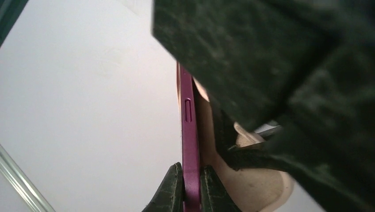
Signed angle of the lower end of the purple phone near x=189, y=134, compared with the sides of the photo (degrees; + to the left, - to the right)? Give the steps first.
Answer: Ends: lower x=193, y=211; upper x=185, y=64
Result: -3
